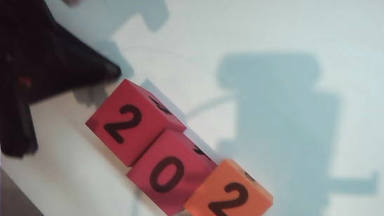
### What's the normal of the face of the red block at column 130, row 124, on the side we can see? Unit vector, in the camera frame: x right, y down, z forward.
[-0.26, -0.16, -0.95]

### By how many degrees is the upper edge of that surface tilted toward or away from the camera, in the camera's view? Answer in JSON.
{"direction": "away", "degrees": 7}

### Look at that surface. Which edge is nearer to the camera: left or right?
the right edge

